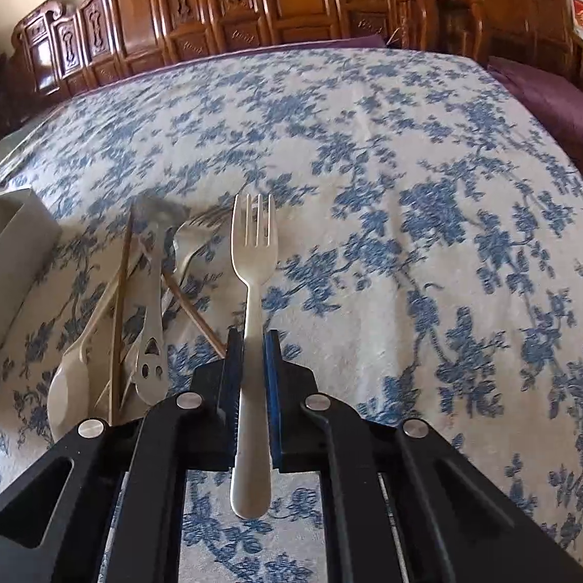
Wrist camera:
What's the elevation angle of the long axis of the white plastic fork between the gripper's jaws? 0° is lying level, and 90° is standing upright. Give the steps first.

Ends: lower (253,518); upper (255,194)
Axis, upper to lower (right, down, forward): x=0.08, y=0.71, z=-0.70
Up: x=-0.11, y=-0.55, z=-0.83
Result: 11°

